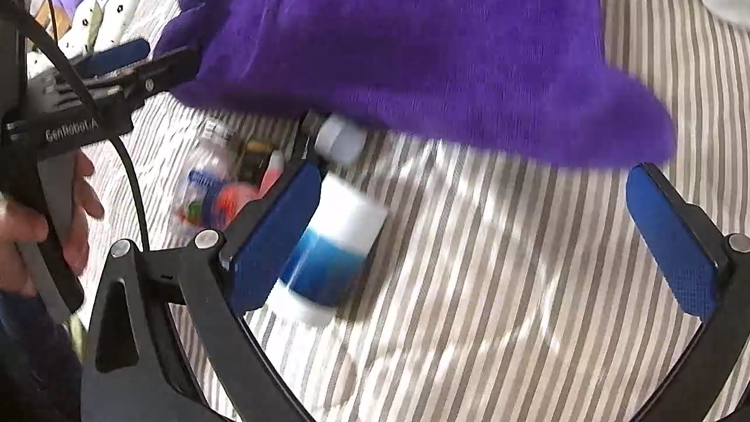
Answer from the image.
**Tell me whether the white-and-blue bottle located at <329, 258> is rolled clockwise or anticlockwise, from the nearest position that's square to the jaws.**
clockwise

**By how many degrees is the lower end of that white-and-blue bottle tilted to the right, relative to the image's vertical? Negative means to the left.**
-25

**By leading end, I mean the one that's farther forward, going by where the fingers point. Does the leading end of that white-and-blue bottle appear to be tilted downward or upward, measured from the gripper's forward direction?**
up

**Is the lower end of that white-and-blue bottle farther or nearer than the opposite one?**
farther

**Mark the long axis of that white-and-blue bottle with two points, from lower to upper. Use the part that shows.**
<299, 326> and <362, 189>

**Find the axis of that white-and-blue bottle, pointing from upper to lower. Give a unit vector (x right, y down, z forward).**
[-0.44, 0.89, 0.16]

